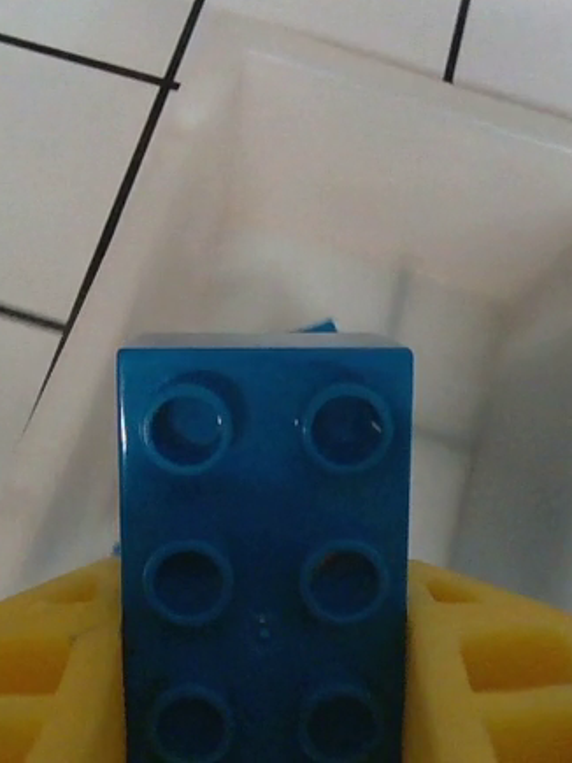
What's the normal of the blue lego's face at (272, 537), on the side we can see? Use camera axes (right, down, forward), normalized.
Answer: [0.09, 0.14, -0.99]
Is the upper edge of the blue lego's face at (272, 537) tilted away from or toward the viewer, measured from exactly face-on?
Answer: toward the viewer
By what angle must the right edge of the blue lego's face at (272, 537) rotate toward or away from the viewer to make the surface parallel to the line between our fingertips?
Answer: turn it 2 degrees toward the viewer
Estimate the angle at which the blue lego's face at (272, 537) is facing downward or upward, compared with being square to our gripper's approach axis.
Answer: 21 degrees upward
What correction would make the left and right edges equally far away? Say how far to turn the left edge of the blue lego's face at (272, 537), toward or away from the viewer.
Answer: turn it 4 degrees away from the viewer
